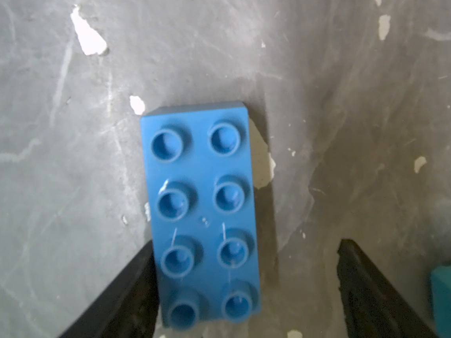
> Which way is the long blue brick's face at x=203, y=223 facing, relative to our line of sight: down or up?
down
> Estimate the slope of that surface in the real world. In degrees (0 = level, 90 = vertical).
2 degrees
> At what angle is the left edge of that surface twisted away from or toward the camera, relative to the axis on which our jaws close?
6 degrees toward
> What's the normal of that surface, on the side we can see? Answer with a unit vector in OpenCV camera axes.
(0.03, 0.29, -0.96)
